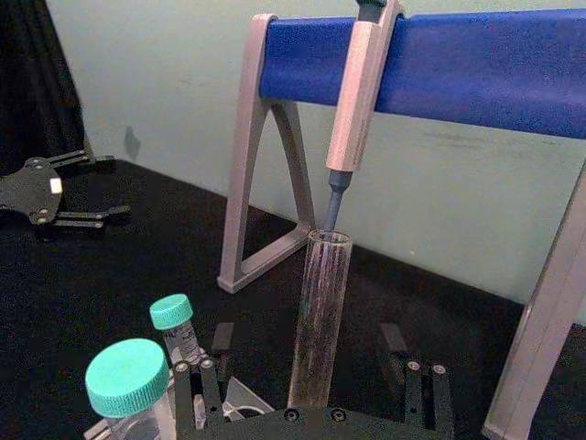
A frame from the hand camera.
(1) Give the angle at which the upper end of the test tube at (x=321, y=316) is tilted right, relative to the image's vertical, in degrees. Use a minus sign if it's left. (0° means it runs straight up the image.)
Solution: 8
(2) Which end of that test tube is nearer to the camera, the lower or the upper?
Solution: upper
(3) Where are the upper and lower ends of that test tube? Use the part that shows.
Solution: (x=332, y=231) and (x=308, y=410)
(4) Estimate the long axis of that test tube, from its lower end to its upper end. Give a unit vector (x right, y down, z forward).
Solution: [0.10, -0.97, -0.22]
